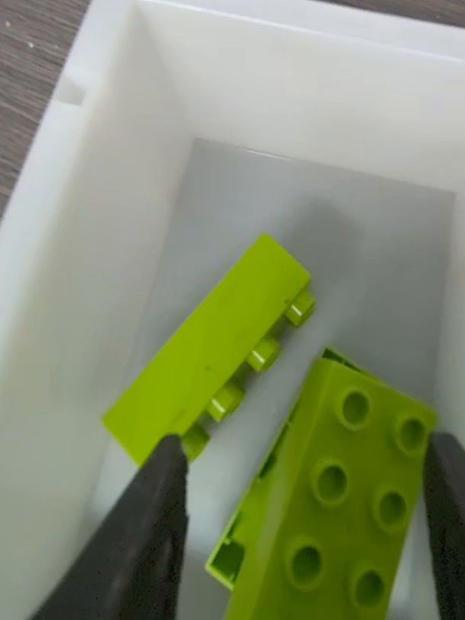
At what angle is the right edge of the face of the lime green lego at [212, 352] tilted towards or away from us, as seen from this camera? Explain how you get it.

Normal (right, down, forward): x=-0.15, y=-0.12, z=-0.98
Result: 11 degrees towards

